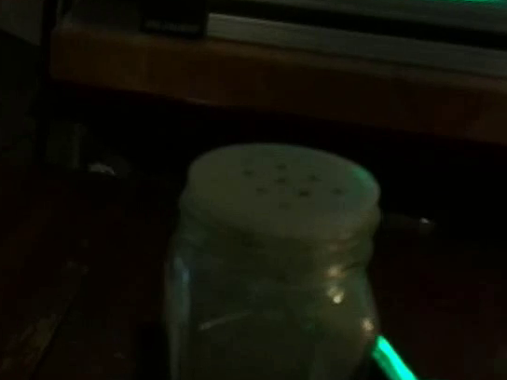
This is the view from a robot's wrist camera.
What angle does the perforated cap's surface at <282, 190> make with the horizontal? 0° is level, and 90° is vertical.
5 degrees

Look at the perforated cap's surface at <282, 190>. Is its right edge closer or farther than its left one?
farther

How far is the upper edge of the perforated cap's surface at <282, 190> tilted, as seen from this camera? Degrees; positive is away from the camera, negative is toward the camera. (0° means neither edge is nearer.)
64

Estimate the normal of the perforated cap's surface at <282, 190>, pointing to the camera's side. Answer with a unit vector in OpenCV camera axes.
[0.12, -0.89, -0.44]

